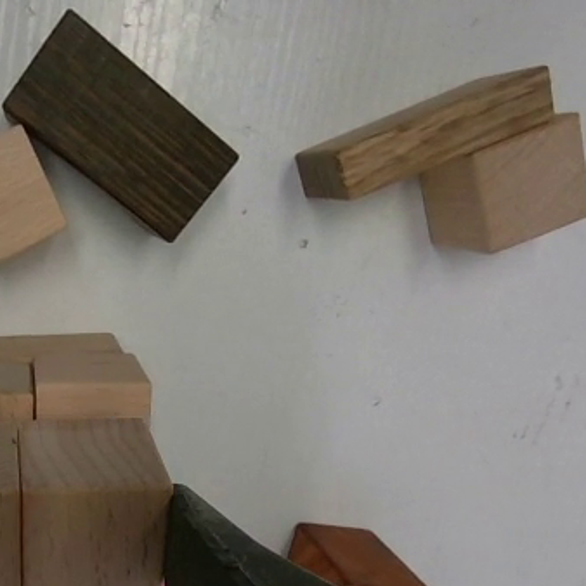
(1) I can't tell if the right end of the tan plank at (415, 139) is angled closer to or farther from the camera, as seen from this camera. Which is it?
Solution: farther
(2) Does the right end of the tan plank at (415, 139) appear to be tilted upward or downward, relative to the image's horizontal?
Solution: up
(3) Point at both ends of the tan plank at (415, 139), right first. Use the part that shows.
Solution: (551, 82) and (303, 186)
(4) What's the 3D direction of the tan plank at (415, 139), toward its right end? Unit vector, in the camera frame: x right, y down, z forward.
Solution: [0.90, -0.36, 0.26]
